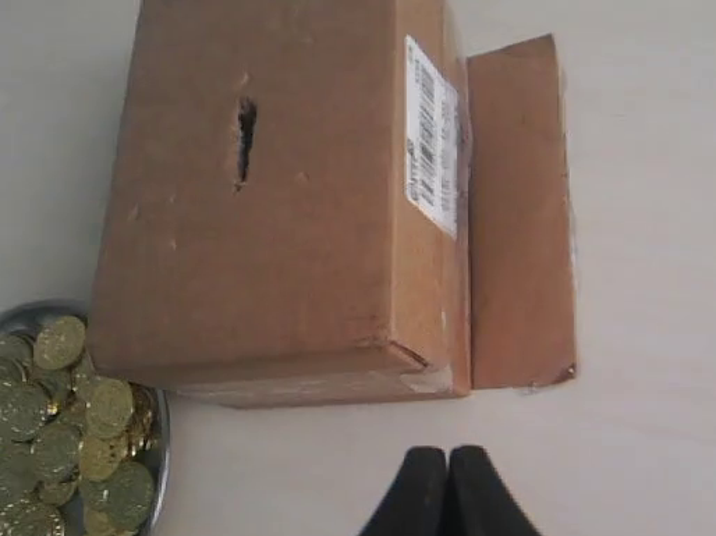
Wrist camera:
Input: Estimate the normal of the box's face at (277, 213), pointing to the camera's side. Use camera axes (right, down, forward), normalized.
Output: (-0.42, -0.35, -0.84)
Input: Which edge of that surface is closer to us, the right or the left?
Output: the right edge
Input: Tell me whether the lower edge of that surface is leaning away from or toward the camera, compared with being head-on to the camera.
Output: toward the camera
